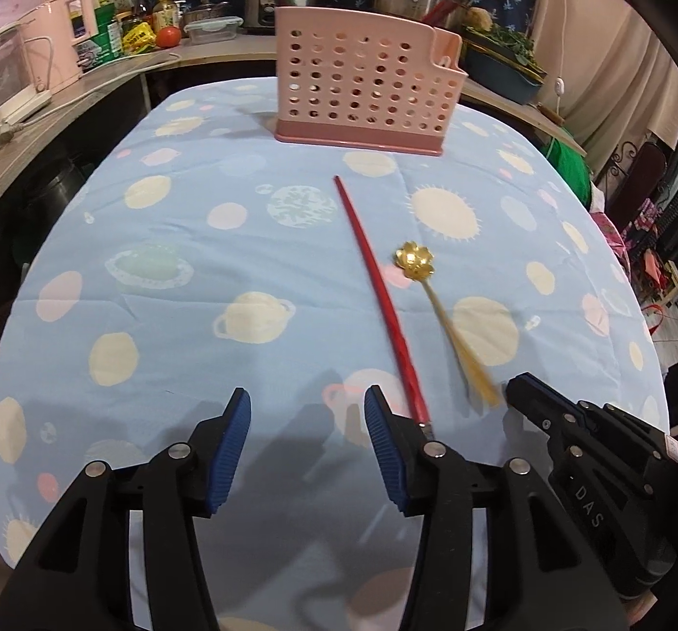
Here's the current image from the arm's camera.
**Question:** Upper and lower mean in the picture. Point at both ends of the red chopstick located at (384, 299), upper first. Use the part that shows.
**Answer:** (335, 175) and (422, 426)

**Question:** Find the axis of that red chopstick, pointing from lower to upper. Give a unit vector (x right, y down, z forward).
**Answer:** x=-0.22, y=-0.86, z=0.46

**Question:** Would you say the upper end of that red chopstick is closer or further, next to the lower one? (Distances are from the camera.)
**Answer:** Further

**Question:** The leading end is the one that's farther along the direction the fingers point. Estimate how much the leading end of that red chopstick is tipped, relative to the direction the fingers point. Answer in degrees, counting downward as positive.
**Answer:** -45

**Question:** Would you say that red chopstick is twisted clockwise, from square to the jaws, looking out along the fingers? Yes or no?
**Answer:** No

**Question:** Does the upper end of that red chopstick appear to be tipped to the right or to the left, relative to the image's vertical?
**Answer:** Left

